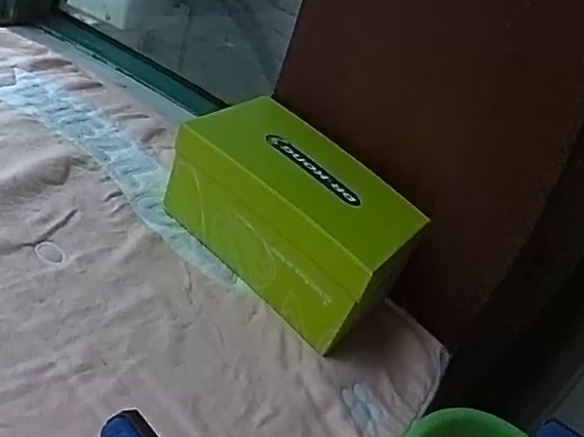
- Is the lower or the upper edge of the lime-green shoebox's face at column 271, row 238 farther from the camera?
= The lower edge.
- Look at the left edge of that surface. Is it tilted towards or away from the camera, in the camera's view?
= Away from the camera.
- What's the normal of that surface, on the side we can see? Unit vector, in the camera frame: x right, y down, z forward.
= [-0.53, 0.27, -0.81]
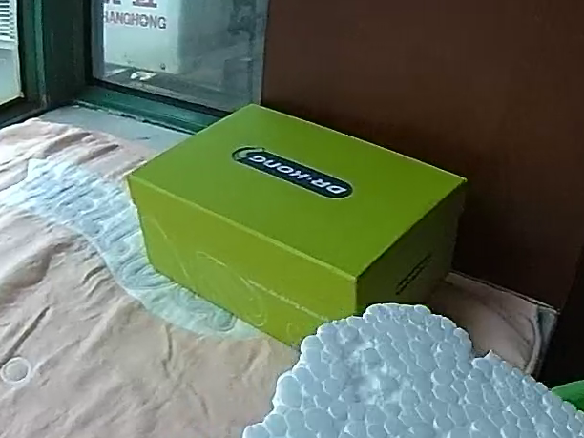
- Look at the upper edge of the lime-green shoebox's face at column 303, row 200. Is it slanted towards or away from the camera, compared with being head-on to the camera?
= Away from the camera.
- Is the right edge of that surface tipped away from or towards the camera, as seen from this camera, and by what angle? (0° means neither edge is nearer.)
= Towards the camera by 3°.
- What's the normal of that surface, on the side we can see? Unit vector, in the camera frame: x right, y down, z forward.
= [-0.05, -0.81, -0.58]
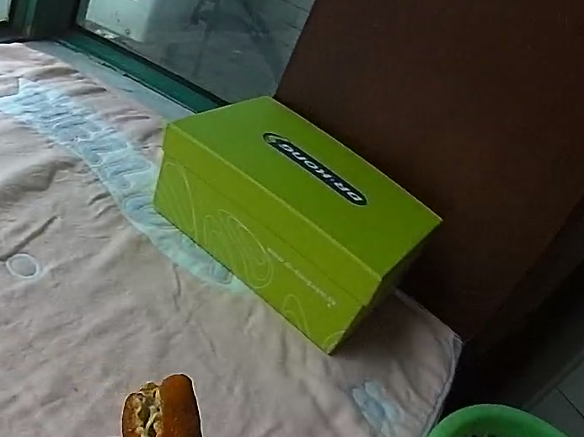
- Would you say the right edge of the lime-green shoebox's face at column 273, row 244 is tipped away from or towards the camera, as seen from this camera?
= Towards the camera.
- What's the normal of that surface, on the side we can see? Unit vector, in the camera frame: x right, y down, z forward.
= [-0.54, 0.31, -0.78]
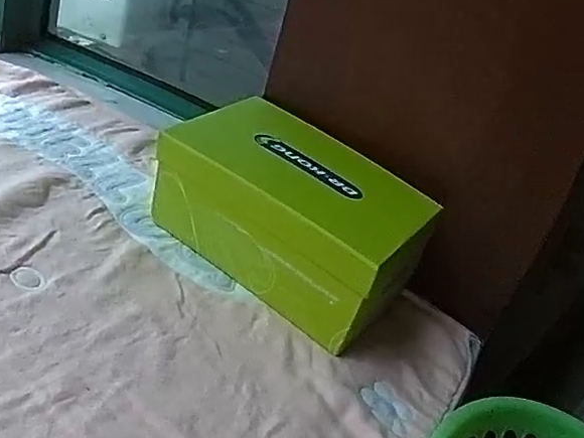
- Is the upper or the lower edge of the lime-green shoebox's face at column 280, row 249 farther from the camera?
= The lower edge.
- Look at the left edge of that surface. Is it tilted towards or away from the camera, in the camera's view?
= Away from the camera.
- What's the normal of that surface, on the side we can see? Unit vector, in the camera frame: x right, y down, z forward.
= [-0.54, 0.31, -0.78]
